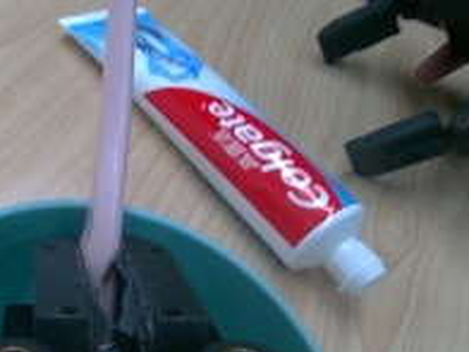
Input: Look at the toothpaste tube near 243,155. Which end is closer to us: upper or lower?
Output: Lower.
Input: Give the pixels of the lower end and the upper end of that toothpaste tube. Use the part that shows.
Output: 367,285 and 122,30
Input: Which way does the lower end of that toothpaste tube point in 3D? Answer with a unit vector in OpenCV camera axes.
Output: x=0.61, y=0.67, z=-0.42
